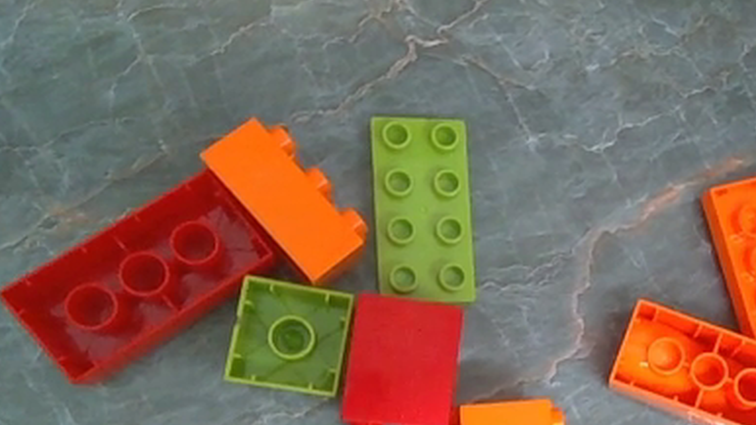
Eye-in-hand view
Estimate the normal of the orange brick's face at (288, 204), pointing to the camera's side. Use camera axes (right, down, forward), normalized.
x=0.05, y=-0.24, z=-0.97
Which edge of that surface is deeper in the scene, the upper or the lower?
Upper
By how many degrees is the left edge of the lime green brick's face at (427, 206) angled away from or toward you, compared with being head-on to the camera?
5 degrees toward
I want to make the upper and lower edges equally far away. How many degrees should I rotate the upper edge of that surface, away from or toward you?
Turn it 16 degrees toward me
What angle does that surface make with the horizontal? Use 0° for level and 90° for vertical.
2 degrees
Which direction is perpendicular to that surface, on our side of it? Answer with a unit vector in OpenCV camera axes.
x=0.02, y=-0.26, z=-0.96
